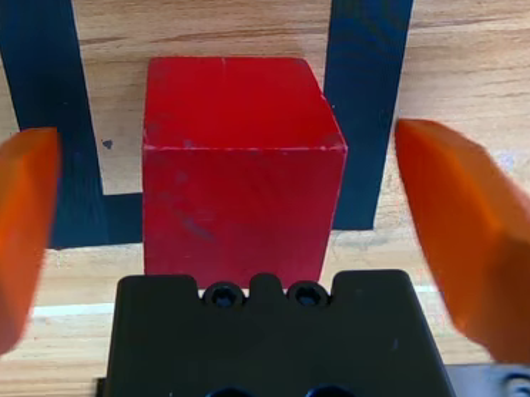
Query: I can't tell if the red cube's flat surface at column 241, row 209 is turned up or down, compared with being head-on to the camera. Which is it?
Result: Down.
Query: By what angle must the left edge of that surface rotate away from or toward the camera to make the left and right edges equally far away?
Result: Turn it 6 degrees away from the camera.
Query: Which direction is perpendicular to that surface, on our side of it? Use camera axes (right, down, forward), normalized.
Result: x=0.12, y=0.61, z=-0.79
